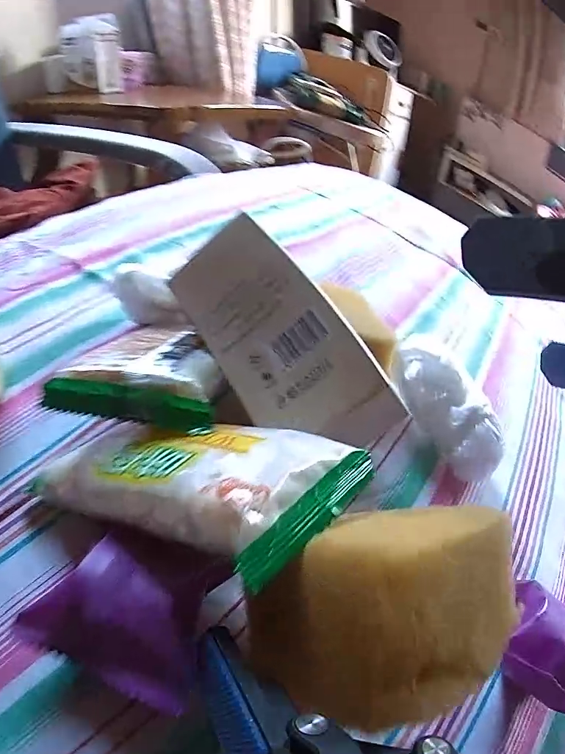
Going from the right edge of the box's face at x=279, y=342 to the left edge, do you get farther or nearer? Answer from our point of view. Farther
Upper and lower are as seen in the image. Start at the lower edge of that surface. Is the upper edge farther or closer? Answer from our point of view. Farther
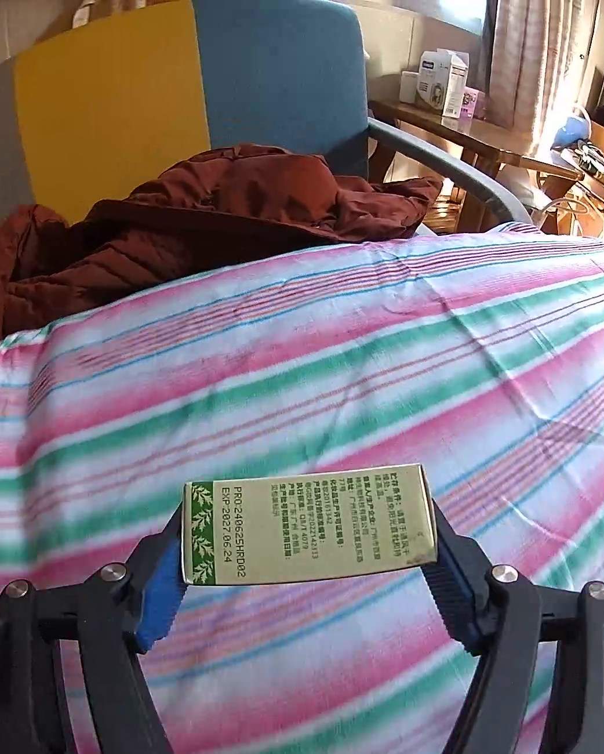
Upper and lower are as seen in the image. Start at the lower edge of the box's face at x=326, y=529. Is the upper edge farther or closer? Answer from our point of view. Farther
